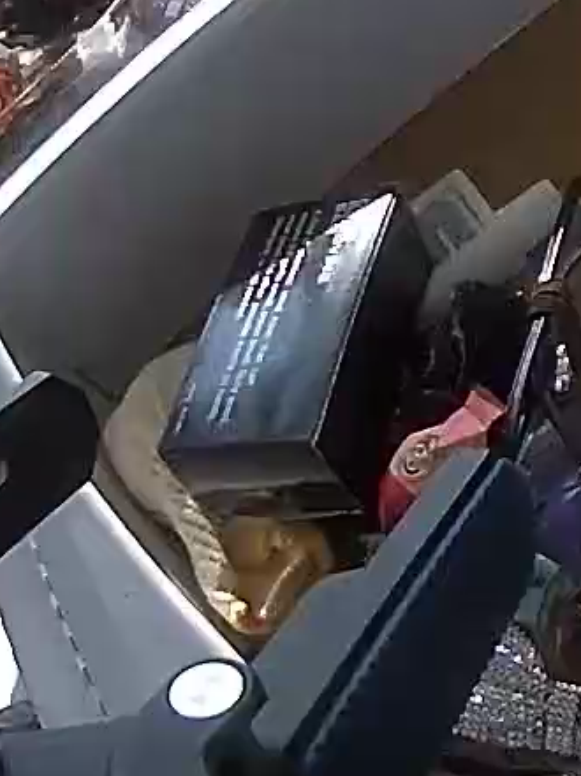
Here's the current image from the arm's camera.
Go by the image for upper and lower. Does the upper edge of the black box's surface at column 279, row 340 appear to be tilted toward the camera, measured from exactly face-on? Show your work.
Normal (right, down, forward): x=-0.48, y=-0.62, z=-0.62
Result: no
